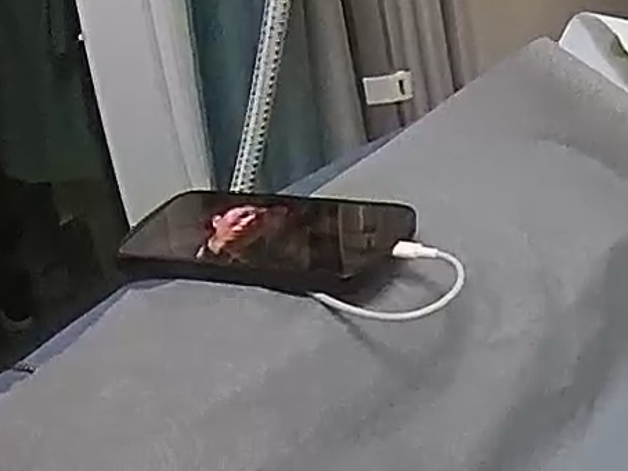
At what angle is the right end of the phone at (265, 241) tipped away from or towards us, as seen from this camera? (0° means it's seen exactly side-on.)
29 degrees towards
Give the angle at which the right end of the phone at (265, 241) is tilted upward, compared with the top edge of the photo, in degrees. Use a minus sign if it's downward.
-3
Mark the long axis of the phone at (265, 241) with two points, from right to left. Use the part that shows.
(415, 250) and (117, 235)
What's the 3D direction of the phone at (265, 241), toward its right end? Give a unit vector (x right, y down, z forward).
(0.90, 0.07, -0.43)
